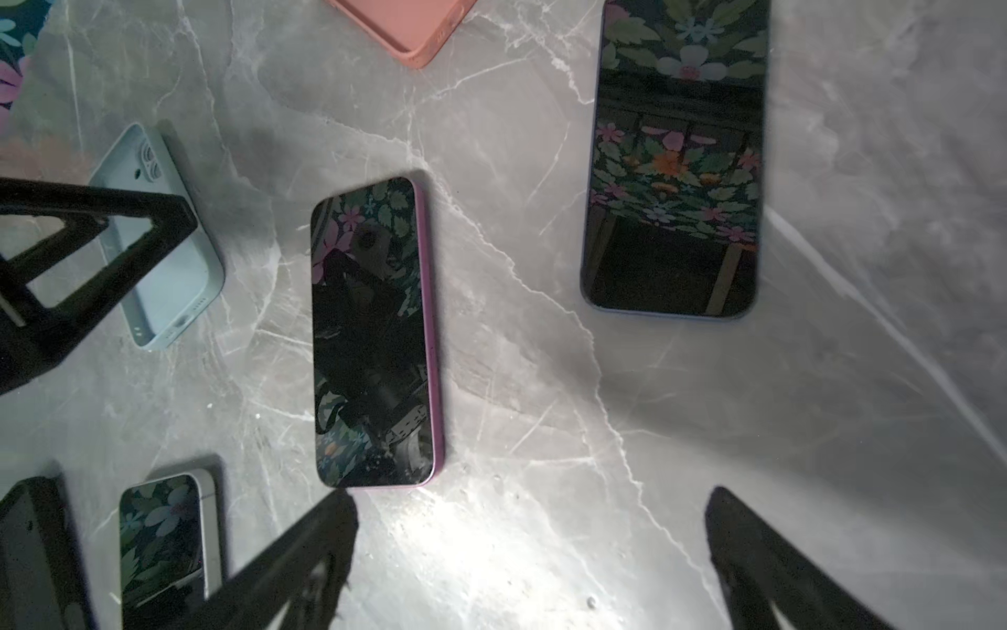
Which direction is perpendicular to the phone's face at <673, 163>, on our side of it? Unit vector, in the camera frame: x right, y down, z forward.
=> [-0.27, -0.11, -0.96]
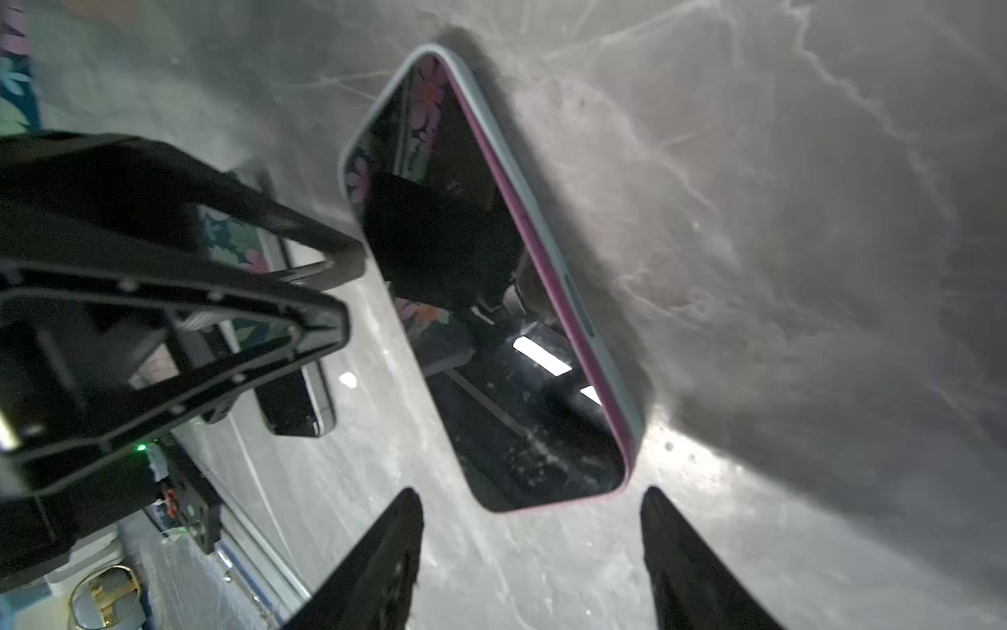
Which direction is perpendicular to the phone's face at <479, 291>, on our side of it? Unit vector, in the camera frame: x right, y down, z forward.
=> [-0.54, 0.21, -0.82]
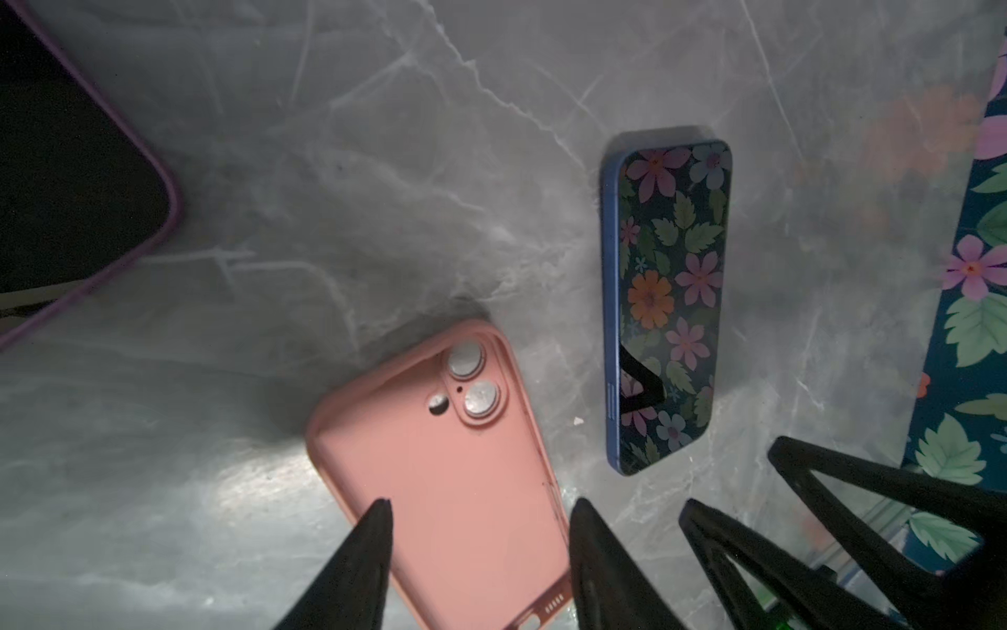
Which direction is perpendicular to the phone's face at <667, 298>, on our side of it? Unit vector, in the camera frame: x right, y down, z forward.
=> [0.44, 0.22, -0.87]
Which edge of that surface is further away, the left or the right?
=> Right
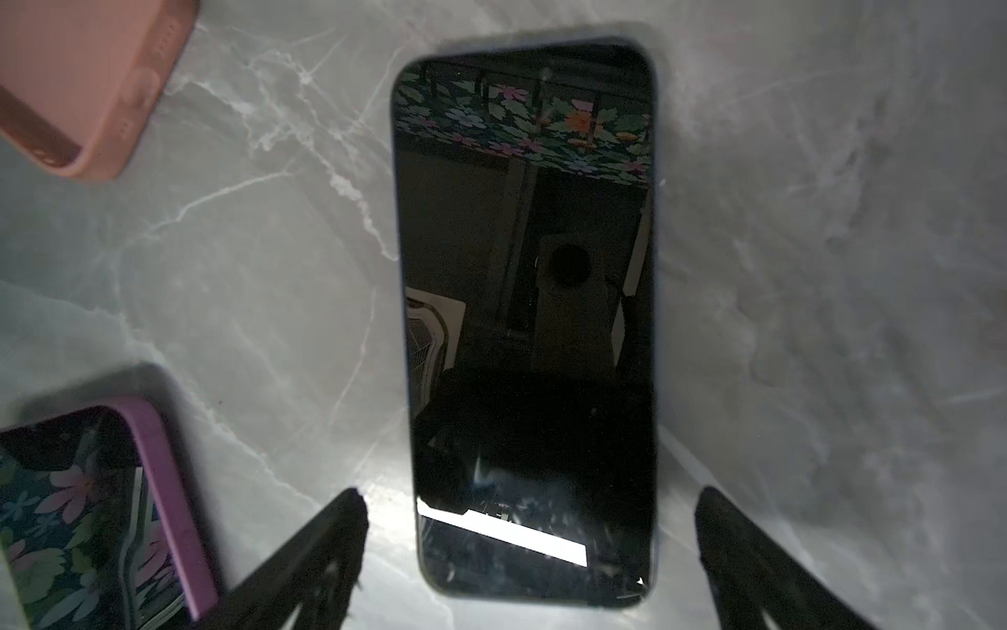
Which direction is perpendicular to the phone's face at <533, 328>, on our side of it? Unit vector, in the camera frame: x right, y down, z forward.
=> [-0.17, 0.06, -0.98]
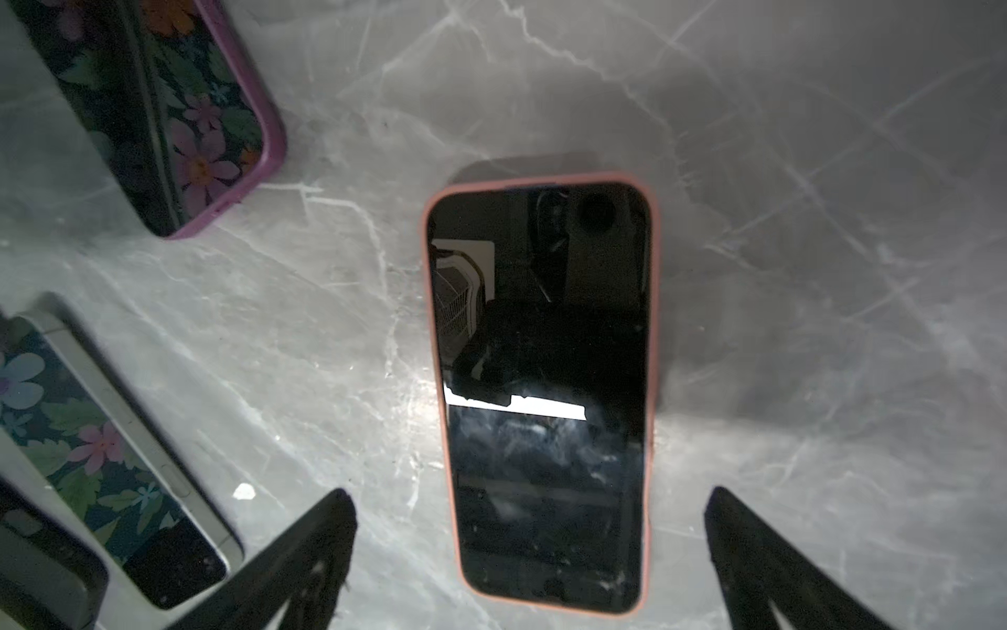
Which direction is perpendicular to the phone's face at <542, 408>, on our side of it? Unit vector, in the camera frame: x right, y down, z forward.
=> [-0.25, 0.24, -0.94]
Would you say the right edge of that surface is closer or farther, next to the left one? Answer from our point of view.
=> Closer
